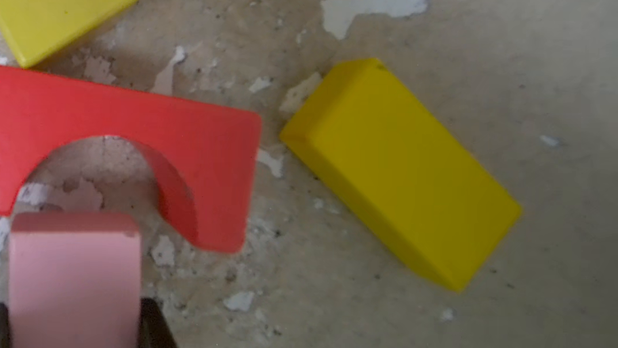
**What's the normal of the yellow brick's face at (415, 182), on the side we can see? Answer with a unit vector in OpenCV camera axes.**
(0.57, 0.15, -0.81)

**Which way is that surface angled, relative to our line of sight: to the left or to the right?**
right

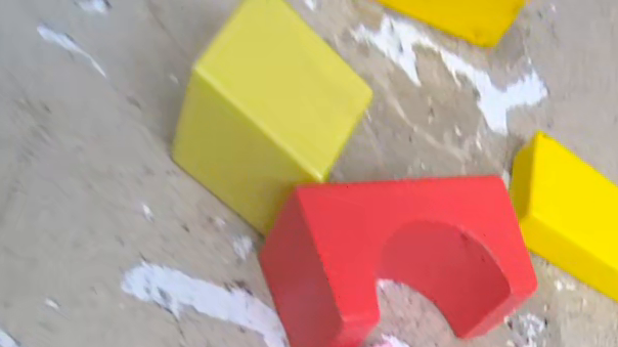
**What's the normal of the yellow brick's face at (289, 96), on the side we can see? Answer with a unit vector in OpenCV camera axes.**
(0.36, -0.51, -0.78)

